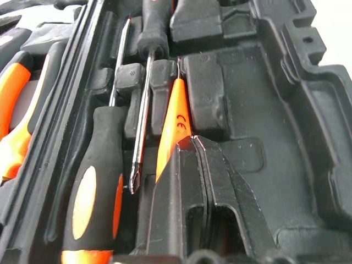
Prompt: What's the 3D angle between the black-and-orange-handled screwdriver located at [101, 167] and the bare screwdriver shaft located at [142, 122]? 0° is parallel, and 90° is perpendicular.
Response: 4°

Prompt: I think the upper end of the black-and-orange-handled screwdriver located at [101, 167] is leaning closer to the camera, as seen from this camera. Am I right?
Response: no

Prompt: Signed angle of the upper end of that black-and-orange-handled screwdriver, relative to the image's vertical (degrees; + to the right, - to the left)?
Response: 11

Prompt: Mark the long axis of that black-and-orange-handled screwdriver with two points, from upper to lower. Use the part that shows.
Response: [117, 85] and [84, 263]

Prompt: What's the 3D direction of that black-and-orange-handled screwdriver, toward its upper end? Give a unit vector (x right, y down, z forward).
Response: [0.01, -0.86, 0.51]

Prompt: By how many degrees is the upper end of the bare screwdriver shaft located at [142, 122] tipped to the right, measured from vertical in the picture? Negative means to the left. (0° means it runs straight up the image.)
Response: 7

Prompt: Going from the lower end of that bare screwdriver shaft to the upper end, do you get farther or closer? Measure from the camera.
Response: farther

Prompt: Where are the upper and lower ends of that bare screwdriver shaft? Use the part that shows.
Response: [151, 50] and [133, 193]

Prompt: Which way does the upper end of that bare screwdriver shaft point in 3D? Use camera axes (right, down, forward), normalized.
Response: [0.04, -0.89, 0.44]

